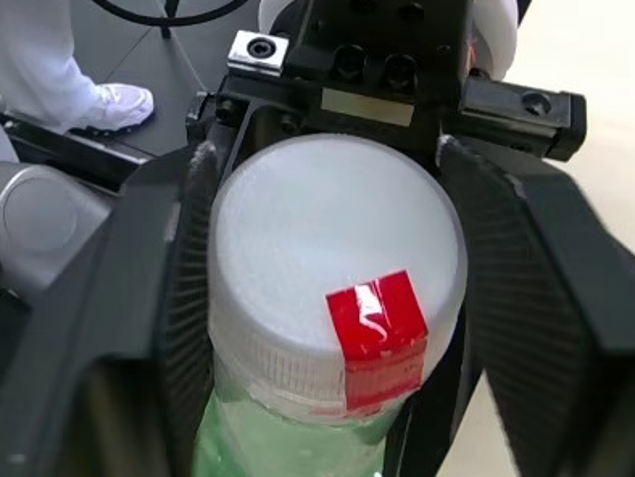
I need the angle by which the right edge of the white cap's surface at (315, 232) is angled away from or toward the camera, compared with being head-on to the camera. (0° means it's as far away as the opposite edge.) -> 4 degrees away
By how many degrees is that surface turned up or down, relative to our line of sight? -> 31 degrees up
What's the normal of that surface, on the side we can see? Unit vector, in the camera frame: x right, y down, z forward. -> (0.07, -0.51, -0.86)
